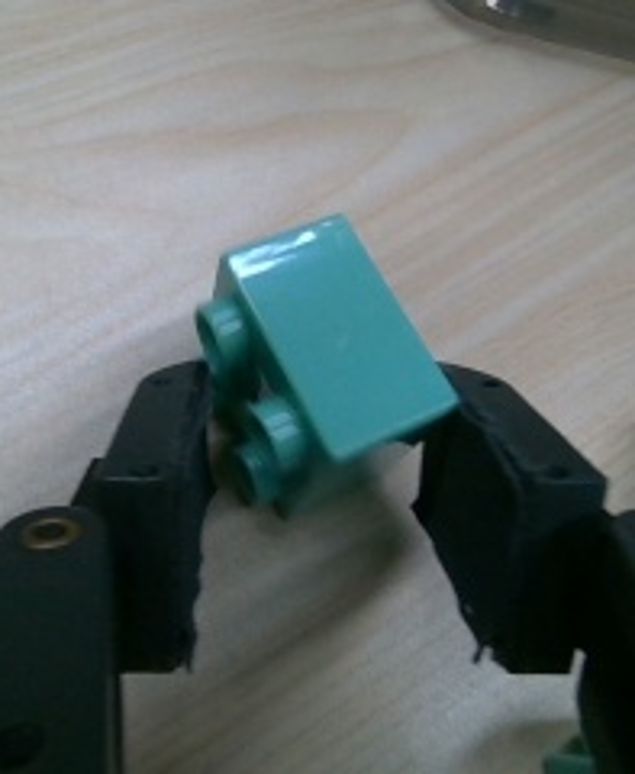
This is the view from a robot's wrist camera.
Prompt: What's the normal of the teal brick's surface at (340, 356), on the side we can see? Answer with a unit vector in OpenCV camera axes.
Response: [0.23, -0.44, -0.87]

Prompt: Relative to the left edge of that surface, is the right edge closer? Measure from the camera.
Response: Nope.

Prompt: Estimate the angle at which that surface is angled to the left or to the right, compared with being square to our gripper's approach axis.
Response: 12 degrees to the right.

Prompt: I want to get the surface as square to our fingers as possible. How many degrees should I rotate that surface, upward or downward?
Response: Turn it 44 degrees downward.

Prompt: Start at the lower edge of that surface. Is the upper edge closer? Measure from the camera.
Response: Nope.

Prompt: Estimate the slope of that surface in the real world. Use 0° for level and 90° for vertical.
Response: 2 degrees.

